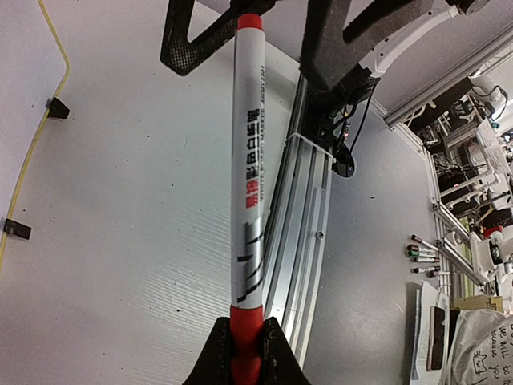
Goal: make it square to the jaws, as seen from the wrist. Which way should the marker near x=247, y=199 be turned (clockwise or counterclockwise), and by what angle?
0°
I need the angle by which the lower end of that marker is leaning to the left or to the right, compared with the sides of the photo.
0°
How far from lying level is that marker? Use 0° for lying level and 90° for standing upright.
19°
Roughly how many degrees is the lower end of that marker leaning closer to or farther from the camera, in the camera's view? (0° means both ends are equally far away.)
closer by 3°
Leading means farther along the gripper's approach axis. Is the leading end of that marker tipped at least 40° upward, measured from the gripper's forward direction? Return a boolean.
true
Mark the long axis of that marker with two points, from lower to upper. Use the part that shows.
x=248, y=384 and x=248, y=14
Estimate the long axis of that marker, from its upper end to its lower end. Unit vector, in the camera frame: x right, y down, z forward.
x=0.00, y=1.00, z=-0.06
